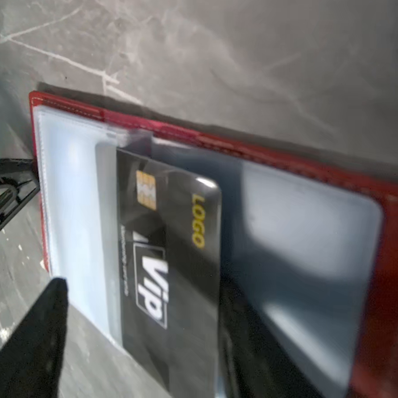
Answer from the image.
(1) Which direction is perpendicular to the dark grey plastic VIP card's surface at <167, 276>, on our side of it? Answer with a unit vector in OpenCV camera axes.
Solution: [-0.54, 0.36, -0.76]
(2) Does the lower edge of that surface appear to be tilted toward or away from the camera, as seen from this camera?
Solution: away from the camera
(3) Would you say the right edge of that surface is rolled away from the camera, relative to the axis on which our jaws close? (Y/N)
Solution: N
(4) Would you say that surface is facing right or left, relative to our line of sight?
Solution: left
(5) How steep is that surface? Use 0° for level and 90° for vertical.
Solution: 2 degrees
